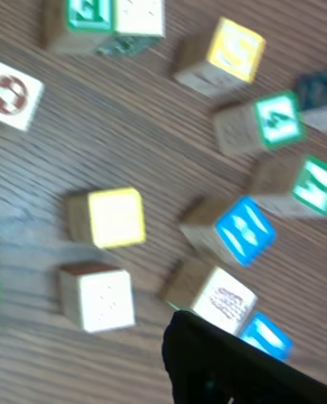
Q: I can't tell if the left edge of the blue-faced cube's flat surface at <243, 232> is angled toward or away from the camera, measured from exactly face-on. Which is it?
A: Toward the camera
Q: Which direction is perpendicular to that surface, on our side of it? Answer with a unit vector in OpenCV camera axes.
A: x=0.60, y=-0.03, z=-0.80
